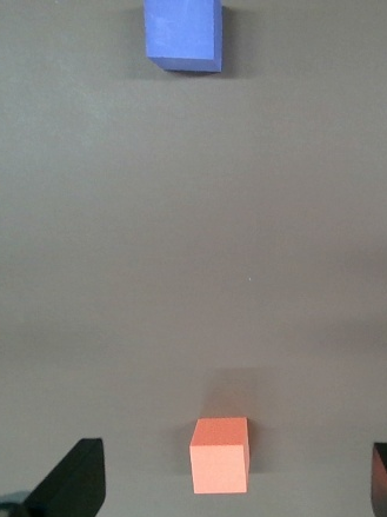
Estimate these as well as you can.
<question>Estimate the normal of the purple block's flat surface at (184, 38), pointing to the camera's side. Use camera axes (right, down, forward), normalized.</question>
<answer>[-0.12, 0.26, -0.96]</answer>
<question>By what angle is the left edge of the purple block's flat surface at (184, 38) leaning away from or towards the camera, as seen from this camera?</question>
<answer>away by 7°</answer>
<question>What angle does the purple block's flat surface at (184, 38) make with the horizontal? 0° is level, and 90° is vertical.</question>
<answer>4°</answer>
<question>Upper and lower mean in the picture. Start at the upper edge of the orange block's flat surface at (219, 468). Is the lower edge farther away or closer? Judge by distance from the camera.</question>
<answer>farther away</answer>
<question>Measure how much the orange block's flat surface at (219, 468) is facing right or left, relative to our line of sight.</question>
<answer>left by 7°</answer>
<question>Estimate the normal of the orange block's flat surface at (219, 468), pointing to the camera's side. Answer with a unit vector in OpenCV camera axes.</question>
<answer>[-0.16, 0.18, -0.97]</answer>
